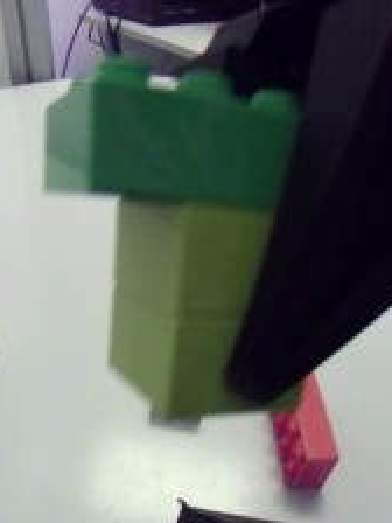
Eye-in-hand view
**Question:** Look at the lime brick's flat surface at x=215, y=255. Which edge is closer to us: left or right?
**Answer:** left

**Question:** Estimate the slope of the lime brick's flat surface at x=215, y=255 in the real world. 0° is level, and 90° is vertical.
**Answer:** 63°

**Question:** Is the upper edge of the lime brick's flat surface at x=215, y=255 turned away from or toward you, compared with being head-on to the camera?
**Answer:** toward

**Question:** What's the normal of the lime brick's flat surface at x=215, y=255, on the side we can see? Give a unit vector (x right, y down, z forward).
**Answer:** (0.46, 0.14, -0.88)

